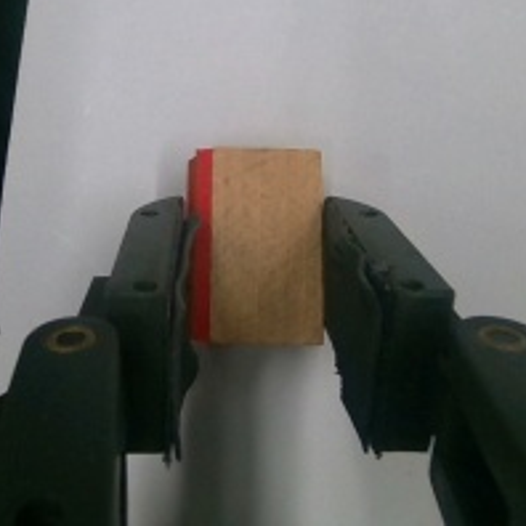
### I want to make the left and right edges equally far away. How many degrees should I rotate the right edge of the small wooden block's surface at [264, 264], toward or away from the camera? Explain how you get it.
Normal (right, down, forward): x=0.13, y=-0.20, z=-0.97
Result: Turn it 8 degrees toward the camera.

